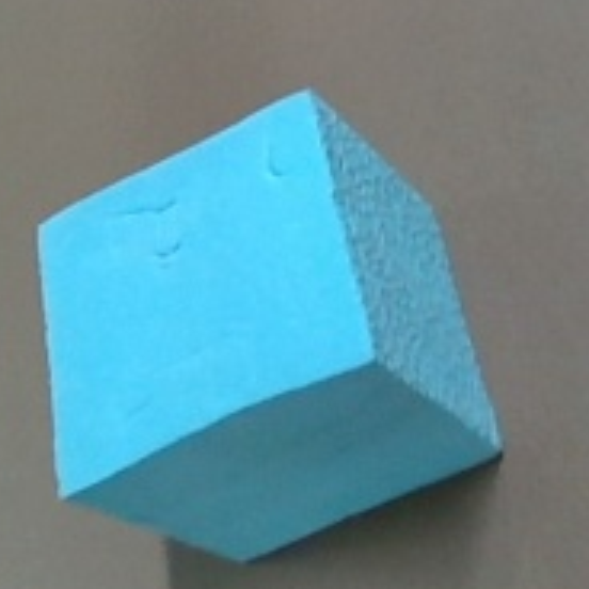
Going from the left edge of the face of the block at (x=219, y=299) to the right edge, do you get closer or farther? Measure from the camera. Closer.
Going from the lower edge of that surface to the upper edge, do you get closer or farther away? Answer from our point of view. Farther away.
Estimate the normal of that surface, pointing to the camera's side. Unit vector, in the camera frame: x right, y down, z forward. x=-0.47, y=-0.36, z=-0.80
